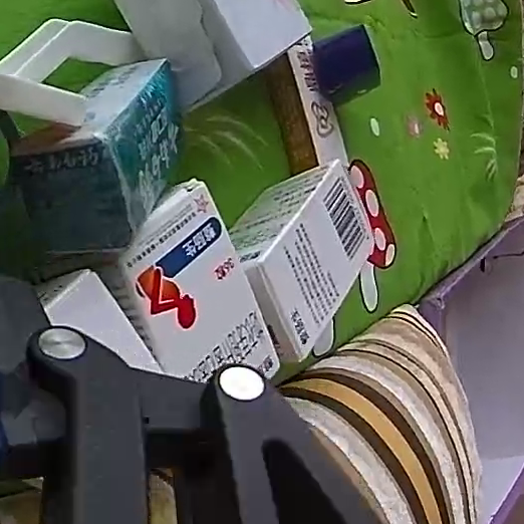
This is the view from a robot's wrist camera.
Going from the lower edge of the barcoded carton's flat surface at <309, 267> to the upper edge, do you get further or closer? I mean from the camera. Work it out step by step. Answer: Normal (right, down, forward): x=0.75, y=-0.15, z=-0.65
Result: Further
